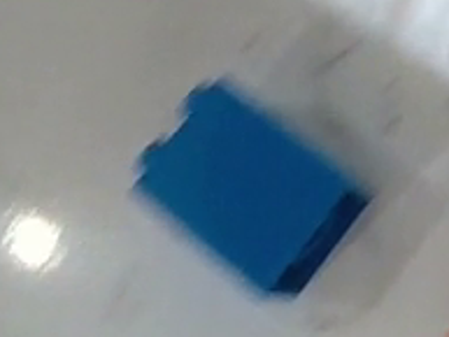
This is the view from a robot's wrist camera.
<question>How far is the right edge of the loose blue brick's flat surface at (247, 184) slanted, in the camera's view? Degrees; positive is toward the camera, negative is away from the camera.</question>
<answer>16</answer>
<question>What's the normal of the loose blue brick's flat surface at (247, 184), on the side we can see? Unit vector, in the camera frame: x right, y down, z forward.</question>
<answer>x=-0.30, y=-0.15, z=-0.94</answer>
